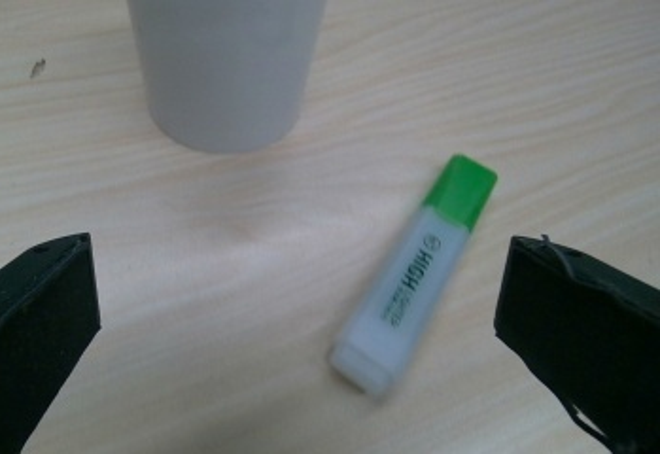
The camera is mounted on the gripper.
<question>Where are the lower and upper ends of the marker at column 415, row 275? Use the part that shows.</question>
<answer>column 356, row 385 and column 476, row 160</answer>
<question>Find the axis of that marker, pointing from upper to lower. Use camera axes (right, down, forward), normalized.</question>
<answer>x=-0.48, y=0.67, z=-0.57</answer>
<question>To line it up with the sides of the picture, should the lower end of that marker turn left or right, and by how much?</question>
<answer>Turn it right by 28°.</answer>
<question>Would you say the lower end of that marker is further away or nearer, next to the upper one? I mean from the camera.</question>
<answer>Nearer.</answer>
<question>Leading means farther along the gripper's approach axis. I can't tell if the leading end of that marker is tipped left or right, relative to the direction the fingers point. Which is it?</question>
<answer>Right.</answer>
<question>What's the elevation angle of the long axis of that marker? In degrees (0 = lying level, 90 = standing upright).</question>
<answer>1°.</answer>
